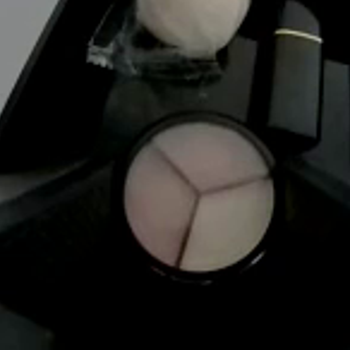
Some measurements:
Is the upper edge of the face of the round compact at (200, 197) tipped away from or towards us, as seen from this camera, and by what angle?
Away by 4 degrees.
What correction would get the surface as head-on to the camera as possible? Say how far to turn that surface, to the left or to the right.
Turn it left by 5 degrees.
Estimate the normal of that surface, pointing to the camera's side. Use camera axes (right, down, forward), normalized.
(0.03, -0.13, -0.99)
